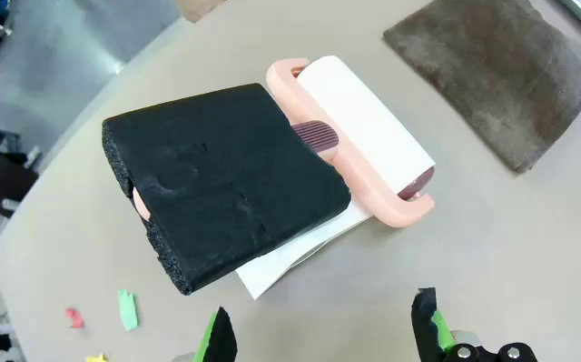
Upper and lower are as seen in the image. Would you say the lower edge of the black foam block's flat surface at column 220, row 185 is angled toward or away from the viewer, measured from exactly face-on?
Toward.
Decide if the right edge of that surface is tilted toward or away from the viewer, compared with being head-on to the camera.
Away.
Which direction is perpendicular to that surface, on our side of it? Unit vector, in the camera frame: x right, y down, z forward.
[0.36, -0.52, -0.78]
